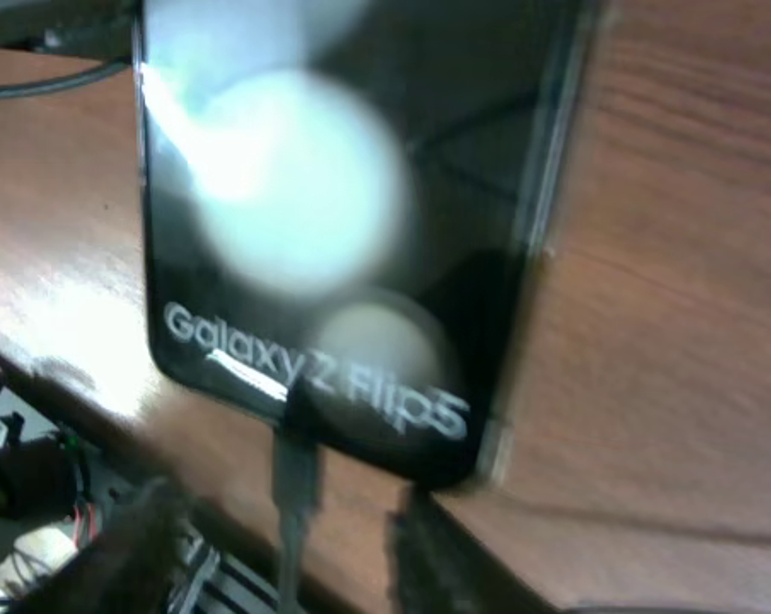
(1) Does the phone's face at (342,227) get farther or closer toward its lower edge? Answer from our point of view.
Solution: Farther.
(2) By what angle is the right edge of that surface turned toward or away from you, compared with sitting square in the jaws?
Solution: Toward me by 31°.
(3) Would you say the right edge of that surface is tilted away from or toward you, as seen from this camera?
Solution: Toward me.
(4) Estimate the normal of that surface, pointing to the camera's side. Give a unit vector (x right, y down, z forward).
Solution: x=-0.38, y=0.30, z=-0.88
